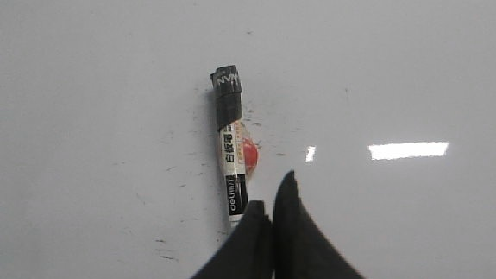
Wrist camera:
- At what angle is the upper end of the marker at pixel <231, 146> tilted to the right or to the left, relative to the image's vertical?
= Left by 5 degrees.
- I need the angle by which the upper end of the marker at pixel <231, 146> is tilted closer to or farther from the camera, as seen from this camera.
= Farther by 3 degrees.
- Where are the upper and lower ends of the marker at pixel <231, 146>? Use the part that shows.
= <224, 65> and <238, 227>
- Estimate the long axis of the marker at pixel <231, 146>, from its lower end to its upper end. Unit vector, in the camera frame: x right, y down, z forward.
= [-0.09, -0.99, 0.05]
